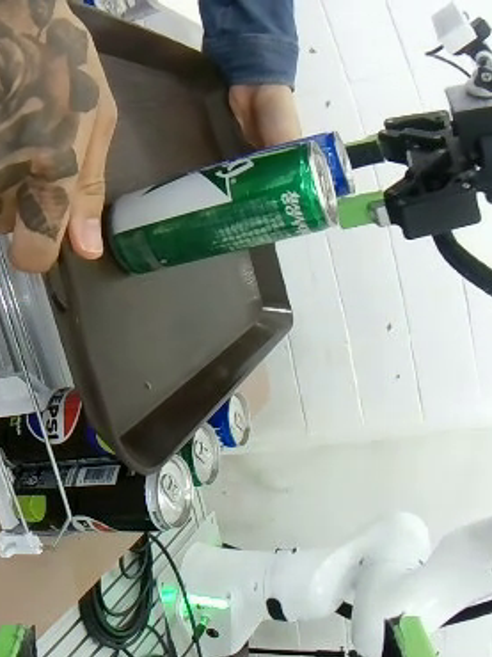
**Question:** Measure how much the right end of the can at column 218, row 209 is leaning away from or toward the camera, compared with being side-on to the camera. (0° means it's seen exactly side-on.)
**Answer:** toward by 17 degrees

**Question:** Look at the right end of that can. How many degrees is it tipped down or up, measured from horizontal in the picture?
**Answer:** up by 16 degrees

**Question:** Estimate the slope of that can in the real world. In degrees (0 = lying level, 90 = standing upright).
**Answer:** 85 degrees

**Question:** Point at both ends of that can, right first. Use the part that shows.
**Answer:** column 331, row 178 and column 106, row 244

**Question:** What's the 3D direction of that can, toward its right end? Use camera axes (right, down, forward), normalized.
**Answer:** [0.93, -0.21, -0.29]

